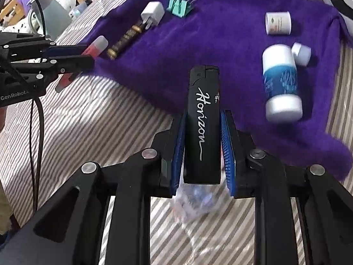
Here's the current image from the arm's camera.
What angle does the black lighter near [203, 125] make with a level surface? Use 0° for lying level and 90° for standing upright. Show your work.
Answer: Ends: upper [205, 65]; lower [202, 185]
Axis, lower to upper (right, down, forward): [0.07, -0.98, 0.18]
Up: [-0.29, -0.29, -0.91]
Result: 6 deg.
